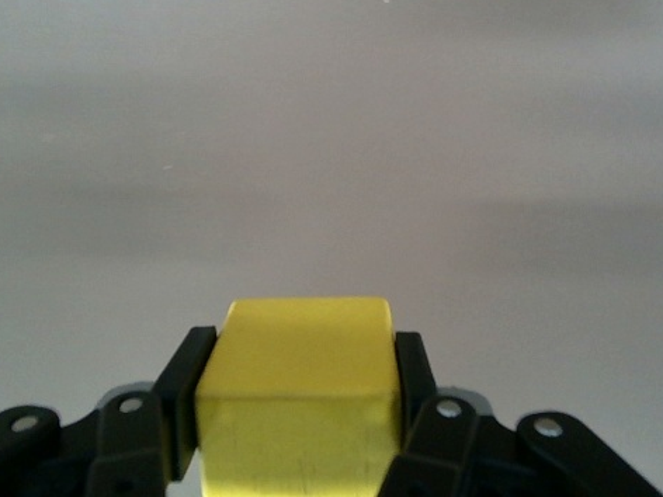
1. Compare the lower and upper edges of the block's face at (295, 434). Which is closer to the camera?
upper
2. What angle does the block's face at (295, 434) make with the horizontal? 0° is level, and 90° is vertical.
12 degrees
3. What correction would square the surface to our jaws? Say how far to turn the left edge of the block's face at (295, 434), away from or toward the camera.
turn it 2 degrees toward the camera
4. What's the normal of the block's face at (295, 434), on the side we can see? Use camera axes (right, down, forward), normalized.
(-0.06, 0.27, -0.96)
